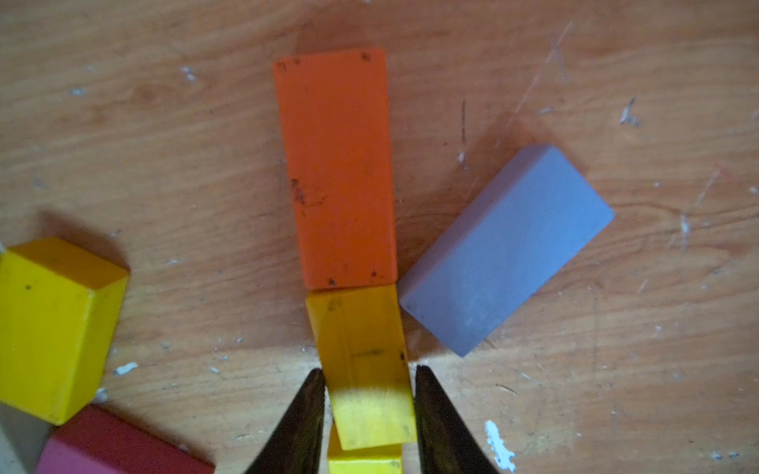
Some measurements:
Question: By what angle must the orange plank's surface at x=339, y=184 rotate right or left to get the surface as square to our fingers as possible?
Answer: 0°

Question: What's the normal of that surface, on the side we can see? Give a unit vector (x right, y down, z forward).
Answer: (0.02, 0.28, -0.96)

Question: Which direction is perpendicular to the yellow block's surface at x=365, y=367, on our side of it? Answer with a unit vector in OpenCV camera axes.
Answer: (0.03, 0.26, -0.96)

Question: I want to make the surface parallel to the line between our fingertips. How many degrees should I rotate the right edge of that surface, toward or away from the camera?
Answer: 0°

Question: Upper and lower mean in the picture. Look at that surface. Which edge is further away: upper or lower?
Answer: Lower

